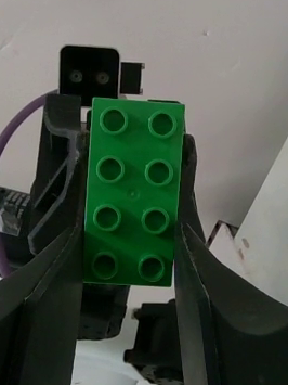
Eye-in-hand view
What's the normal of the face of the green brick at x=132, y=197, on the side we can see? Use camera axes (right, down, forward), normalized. [-0.01, 0.07, -1.00]
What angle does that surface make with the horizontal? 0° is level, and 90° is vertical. 81 deg
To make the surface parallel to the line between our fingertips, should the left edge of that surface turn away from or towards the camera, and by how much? 0 deg
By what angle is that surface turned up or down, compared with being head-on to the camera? 5 deg down
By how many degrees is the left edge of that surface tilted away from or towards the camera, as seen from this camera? 2 deg away from the camera
